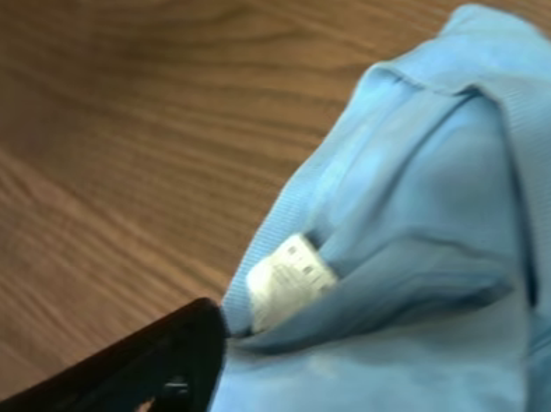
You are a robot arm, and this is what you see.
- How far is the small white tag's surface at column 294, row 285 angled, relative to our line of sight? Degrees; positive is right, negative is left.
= -15
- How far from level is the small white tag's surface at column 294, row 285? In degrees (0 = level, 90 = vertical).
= 12°.
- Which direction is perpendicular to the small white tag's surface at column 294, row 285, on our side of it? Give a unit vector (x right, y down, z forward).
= (-0.29, -0.03, -0.96)
